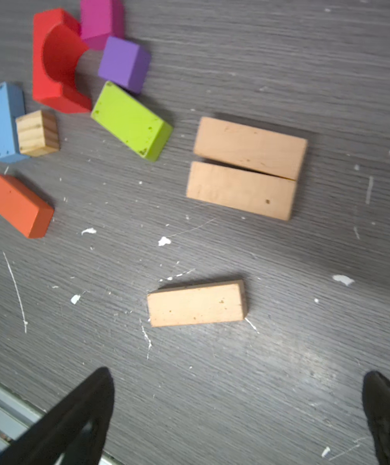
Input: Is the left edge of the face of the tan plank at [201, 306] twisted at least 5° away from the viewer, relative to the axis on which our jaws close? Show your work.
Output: Normal (right, down, forward): x=-0.43, y=0.04, z=-0.90
Line between the fingertips: x=0.99, y=0.00, z=-0.16
Result: yes
